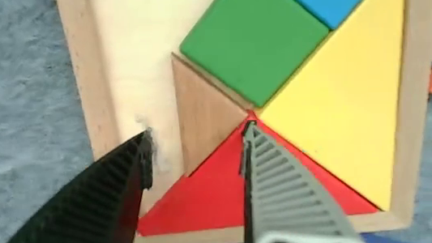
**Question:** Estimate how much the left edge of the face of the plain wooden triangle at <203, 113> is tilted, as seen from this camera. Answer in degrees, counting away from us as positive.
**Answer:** -3

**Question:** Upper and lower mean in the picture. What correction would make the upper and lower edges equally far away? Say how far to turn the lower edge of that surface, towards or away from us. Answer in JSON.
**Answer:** {"turn": "towards", "degrees": 25}

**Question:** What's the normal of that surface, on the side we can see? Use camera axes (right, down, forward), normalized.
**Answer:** (0.08, 0.44, -0.90)

